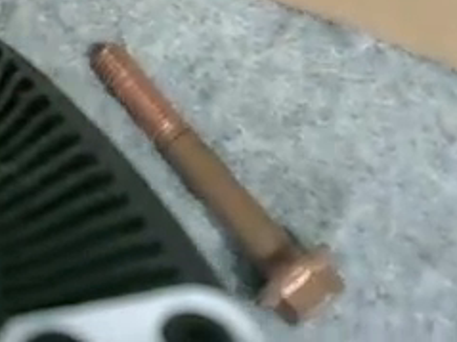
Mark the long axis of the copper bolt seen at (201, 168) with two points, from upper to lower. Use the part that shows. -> (97, 46) and (321, 308)
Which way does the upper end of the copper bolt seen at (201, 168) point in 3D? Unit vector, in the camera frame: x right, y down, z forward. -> (-0.64, -0.75, 0.17)
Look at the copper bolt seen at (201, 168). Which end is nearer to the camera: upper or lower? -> the lower end
